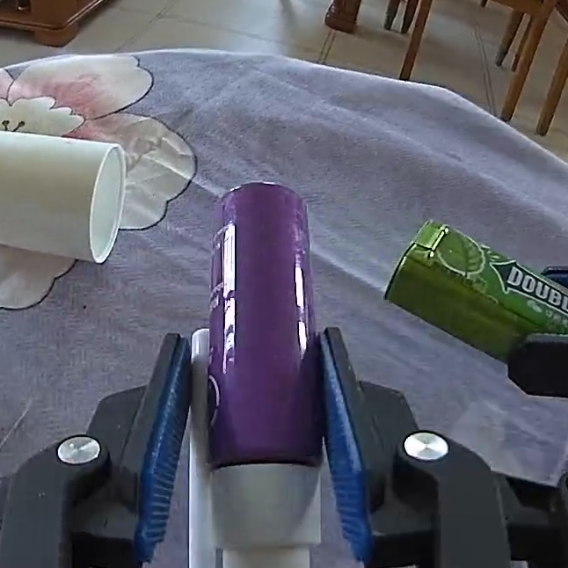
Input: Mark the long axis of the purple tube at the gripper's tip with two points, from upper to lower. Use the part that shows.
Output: column 256, row 183 and column 267, row 467
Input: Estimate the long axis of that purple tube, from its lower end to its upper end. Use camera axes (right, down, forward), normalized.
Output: [-0.06, -0.83, 0.56]
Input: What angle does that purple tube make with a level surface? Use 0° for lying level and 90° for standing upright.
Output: 1 degree.
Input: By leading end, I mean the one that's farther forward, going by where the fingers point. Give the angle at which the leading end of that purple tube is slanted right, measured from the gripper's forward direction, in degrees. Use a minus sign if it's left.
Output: -1
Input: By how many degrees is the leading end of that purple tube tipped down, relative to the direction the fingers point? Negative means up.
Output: -34
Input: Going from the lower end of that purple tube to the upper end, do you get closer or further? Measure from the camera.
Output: Further.
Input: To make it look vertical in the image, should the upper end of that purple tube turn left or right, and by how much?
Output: Turn it right by 2 degrees.
